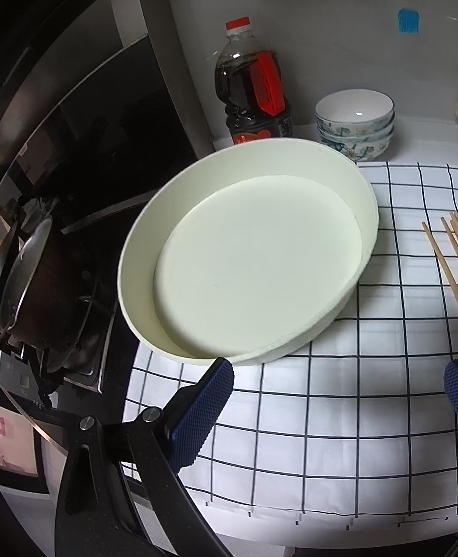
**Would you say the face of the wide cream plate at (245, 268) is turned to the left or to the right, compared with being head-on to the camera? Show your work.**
Normal (right, down, forward): [-0.39, -0.49, -0.78]
Result: to the left

